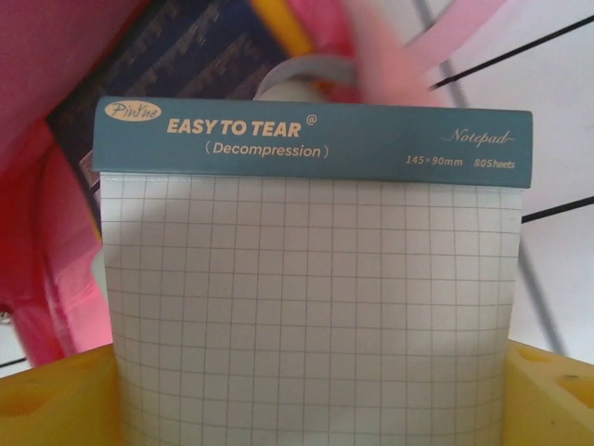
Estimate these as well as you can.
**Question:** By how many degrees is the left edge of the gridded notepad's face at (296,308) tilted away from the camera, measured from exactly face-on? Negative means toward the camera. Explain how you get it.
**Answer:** Normal (right, down, forward): (-0.04, -0.04, -1.00)
Result: 3

